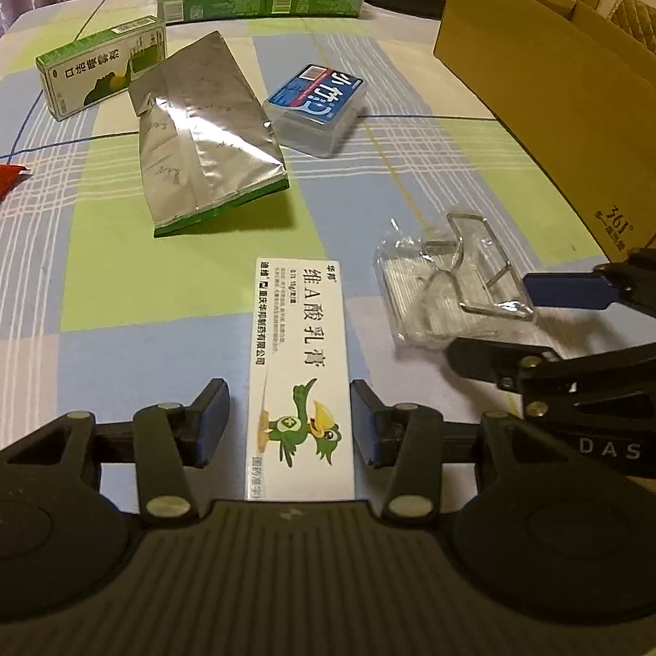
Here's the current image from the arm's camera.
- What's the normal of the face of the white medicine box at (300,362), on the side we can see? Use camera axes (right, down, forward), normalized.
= x=0.13, y=-0.47, z=-0.87
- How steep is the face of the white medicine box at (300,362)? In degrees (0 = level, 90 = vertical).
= 2 deg.
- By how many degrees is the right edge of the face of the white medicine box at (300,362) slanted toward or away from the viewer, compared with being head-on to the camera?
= Away by 5 deg.
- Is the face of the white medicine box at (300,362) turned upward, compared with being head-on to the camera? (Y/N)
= Y
